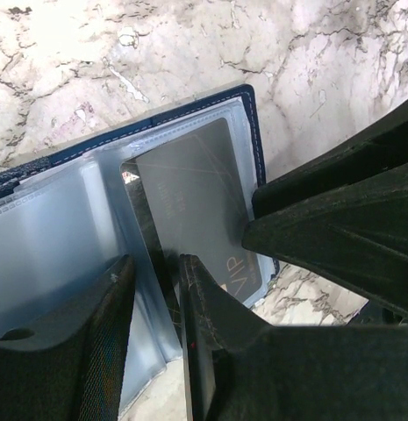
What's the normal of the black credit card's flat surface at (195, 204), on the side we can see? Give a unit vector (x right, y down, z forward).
[0.66, 0.11, -0.74]
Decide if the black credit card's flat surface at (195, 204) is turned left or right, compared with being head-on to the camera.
right
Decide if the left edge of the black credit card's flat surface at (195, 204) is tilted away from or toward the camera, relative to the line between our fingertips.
toward
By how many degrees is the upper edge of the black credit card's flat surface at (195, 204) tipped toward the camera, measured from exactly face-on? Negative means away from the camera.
8
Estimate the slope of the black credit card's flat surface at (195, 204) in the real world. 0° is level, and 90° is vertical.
1 deg
